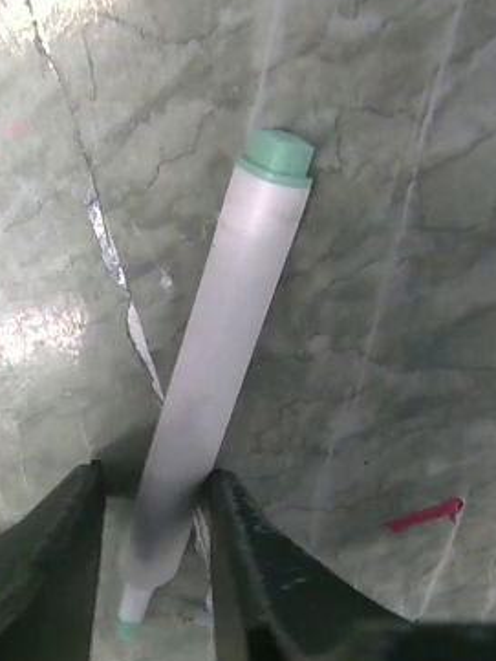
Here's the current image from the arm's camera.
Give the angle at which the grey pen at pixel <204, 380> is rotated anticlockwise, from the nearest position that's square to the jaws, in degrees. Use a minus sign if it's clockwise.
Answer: -16
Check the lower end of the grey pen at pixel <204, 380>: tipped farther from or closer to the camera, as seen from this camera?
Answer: Farther
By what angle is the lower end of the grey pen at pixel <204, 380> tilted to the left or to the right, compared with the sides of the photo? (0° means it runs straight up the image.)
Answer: Left by 18 deg
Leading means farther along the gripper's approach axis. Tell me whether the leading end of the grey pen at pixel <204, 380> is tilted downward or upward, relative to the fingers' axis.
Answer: Up
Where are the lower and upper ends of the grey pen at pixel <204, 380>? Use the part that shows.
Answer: <126, 624> and <283, 131>
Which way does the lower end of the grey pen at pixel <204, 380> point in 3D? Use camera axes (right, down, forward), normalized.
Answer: [-0.30, 0.88, 0.36]
